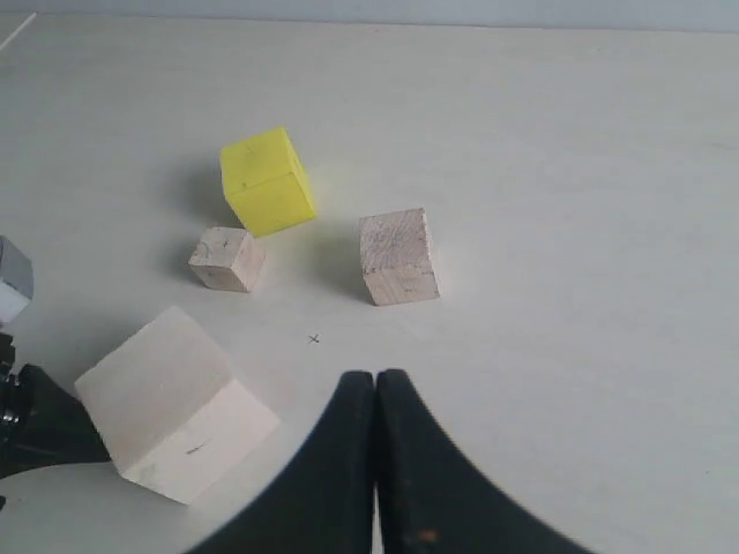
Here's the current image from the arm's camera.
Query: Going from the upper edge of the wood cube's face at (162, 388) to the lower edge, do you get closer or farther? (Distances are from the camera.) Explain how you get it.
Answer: Normal (right, down, forward): (-0.22, -0.54, -0.81)
Result: closer
